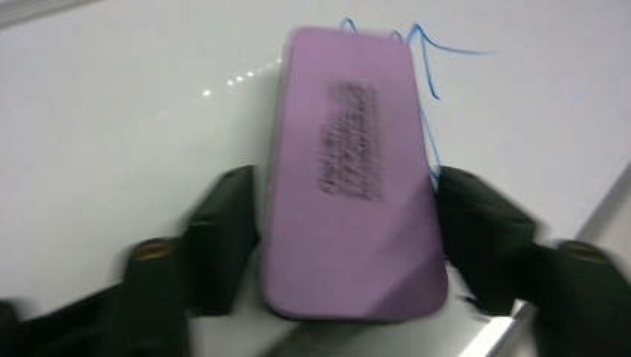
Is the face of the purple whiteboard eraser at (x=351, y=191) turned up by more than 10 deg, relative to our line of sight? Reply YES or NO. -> YES
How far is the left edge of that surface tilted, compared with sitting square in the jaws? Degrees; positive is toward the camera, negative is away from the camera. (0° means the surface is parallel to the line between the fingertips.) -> 7
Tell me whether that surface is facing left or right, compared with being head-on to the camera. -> right
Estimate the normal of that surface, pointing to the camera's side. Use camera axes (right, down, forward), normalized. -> [0.12, -0.41, -0.91]
